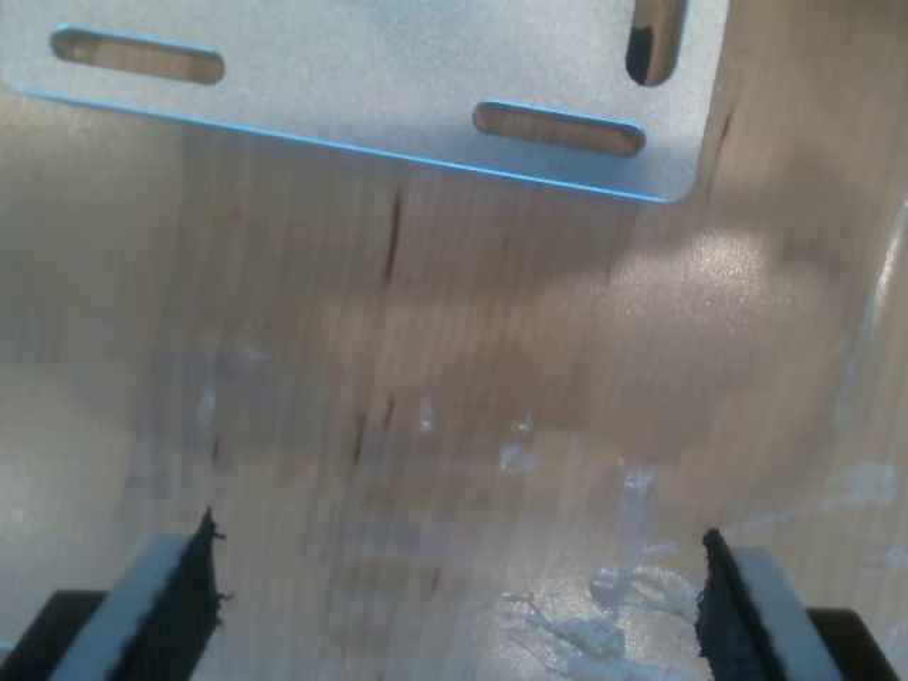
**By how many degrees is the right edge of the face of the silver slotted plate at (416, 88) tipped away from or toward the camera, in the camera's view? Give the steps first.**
Normal (right, down, forward): (-0.04, 0.19, -0.98)
Result: toward the camera by 5 degrees

